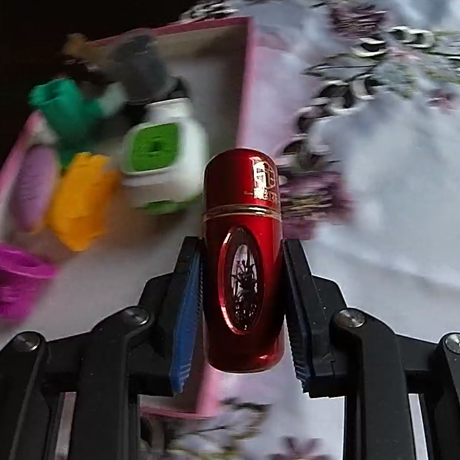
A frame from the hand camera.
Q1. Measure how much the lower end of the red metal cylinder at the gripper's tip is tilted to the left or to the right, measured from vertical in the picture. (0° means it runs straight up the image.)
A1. 0°

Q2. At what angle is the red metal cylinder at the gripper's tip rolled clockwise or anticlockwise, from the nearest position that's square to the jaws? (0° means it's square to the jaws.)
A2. 0°

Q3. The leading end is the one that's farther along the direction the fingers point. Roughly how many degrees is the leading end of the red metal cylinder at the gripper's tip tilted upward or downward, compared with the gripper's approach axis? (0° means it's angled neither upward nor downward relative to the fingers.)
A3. upward by 54°

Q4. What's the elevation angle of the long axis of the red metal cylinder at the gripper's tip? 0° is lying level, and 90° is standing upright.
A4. 17°

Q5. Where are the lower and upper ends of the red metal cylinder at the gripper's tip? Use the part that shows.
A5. (243, 372) and (243, 148)

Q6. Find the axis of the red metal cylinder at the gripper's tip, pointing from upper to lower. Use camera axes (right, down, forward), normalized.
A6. x=-0.01, y=0.99, z=-0.16

